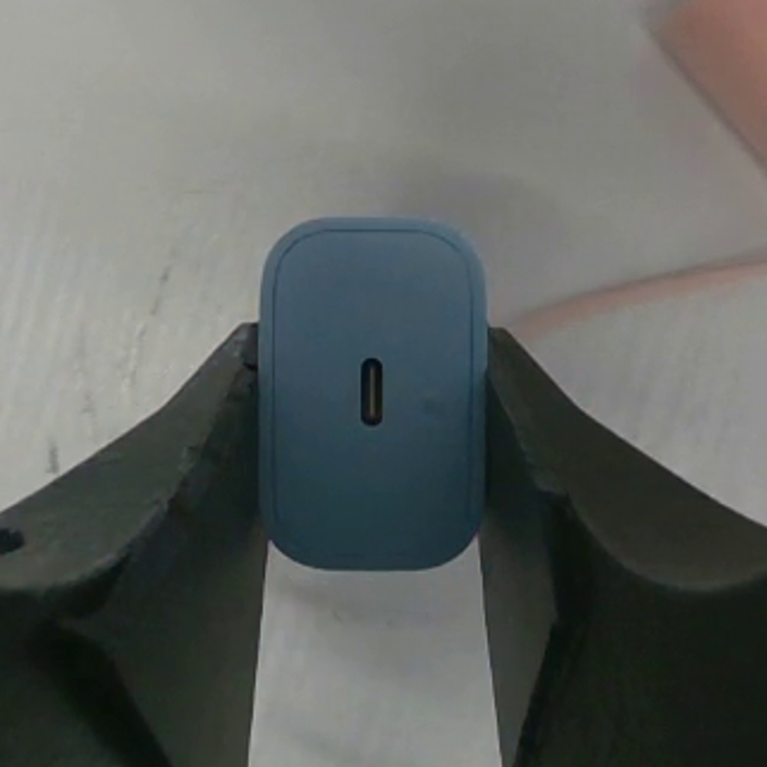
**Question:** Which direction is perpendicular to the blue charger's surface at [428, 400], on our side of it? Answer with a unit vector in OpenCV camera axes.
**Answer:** x=0.01, y=0.17, z=-0.99

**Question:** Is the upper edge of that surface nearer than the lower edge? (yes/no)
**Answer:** yes

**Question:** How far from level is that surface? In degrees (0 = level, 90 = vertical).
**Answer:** 4 degrees

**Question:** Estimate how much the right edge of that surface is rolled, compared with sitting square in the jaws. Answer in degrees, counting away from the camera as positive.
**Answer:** 1

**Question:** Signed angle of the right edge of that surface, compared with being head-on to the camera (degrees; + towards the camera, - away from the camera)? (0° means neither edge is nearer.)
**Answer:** -3

